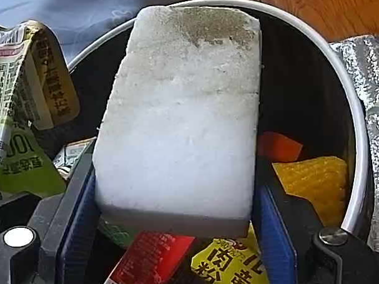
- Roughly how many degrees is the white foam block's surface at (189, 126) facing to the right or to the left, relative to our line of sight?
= Left by 5 degrees
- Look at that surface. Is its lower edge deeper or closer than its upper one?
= Closer
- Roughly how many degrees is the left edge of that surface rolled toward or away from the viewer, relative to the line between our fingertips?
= Away by 7 degrees
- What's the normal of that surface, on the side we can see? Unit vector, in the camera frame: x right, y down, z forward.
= [-0.07, -0.43, -0.90]
